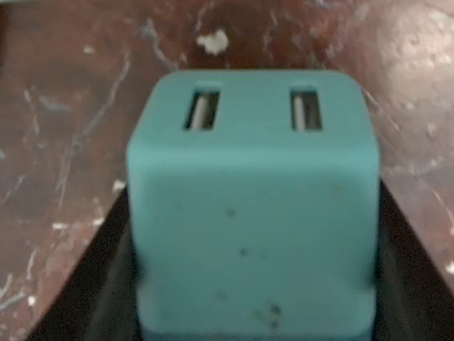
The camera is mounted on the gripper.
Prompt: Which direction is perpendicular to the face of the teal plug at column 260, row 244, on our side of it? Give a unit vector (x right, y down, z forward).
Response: (-0.10, 0.61, -0.79)

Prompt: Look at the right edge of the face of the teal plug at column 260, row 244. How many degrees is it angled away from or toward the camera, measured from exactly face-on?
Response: 3° toward

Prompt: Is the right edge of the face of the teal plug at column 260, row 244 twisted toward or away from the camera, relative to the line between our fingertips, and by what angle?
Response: 2° toward

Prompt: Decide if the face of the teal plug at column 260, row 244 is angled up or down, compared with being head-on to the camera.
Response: down

